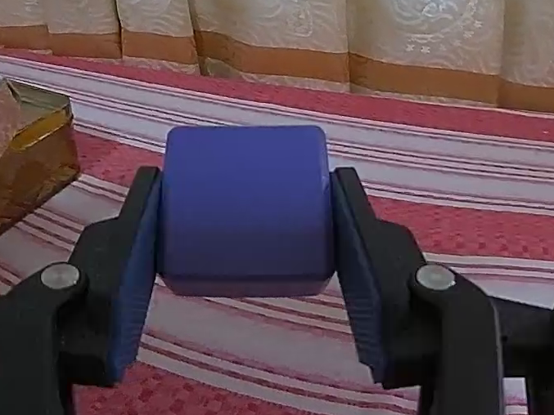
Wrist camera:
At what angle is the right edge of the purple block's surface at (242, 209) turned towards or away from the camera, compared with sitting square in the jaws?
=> towards by 4 deg
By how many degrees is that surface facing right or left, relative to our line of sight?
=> left by 4 deg
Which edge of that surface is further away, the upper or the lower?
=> upper
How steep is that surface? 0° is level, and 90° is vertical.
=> 32 deg
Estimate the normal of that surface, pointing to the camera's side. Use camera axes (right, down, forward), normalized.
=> x=0.00, y=-0.38, z=-0.92
